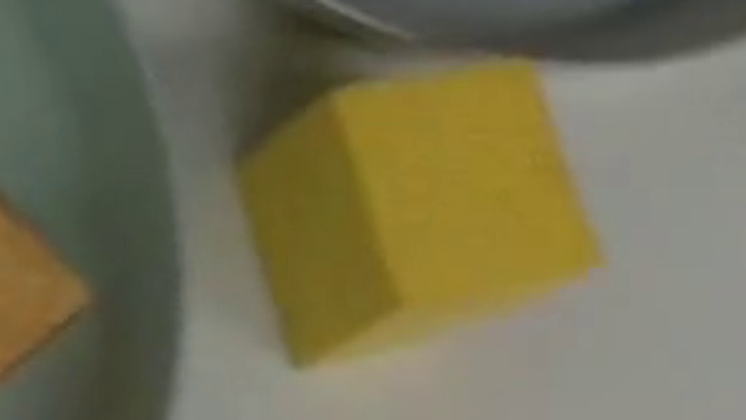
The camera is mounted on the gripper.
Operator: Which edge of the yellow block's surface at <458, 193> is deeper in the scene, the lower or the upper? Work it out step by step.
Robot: Normal (right, down, forward): (0.44, -0.30, -0.84)
Result: Upper
